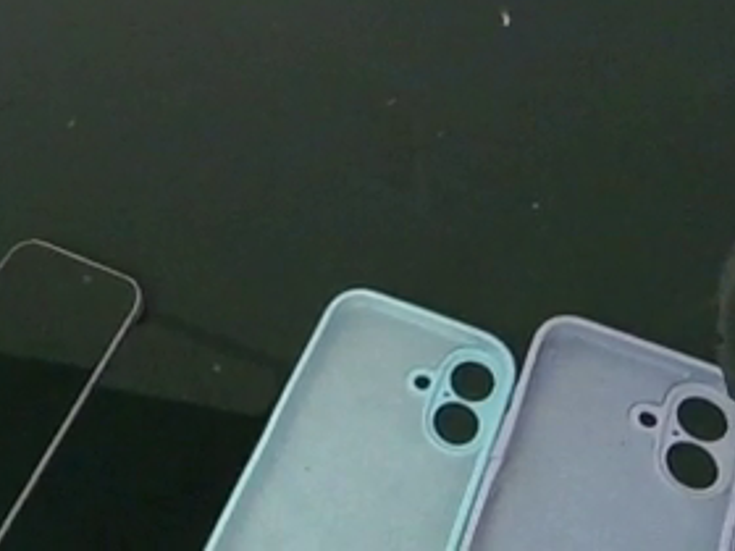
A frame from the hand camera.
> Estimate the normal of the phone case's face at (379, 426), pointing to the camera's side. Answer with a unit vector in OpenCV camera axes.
(-0.08, -0.53, -0.84)
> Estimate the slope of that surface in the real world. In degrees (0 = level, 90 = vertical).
1°
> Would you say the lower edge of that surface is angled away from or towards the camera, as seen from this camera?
towards
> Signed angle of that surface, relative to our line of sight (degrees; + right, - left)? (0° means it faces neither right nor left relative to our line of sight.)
-5
